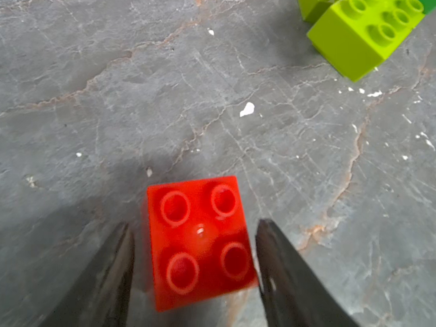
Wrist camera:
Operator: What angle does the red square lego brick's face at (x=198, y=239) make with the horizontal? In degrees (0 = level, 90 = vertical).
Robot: 6°
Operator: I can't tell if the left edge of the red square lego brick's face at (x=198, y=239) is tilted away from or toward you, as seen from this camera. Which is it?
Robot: Toward me
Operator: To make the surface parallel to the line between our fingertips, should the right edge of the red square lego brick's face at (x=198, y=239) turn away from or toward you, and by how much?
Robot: Turn it 7° toward me
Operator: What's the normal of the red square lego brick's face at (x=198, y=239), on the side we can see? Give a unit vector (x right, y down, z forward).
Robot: (0.21, -0.26, -0.94)
